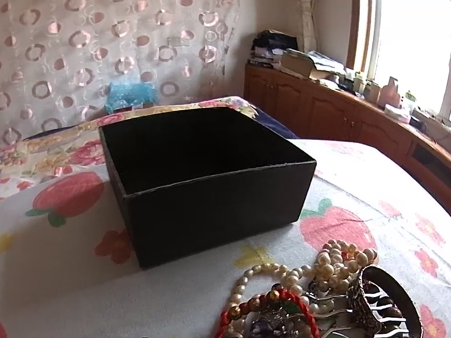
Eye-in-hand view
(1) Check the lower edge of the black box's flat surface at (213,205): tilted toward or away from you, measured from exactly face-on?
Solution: away from me
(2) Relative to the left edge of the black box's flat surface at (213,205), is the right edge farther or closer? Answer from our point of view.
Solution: farther
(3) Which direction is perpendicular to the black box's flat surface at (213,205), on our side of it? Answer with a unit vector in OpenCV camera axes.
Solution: [0.44, 0.46, -0.77]
